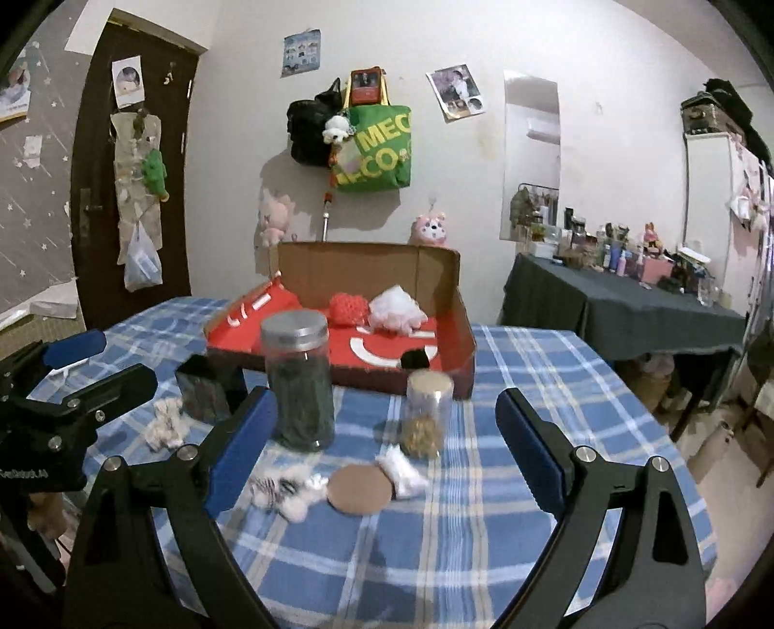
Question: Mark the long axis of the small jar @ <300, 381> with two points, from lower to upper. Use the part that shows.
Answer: <311, 451> and <294, 310>

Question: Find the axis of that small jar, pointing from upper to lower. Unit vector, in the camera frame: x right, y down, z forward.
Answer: (-0.03, 0.95, 0.32)

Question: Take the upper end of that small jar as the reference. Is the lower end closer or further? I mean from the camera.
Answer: Further.

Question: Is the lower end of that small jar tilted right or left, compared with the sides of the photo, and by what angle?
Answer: Right by 7 degrees.

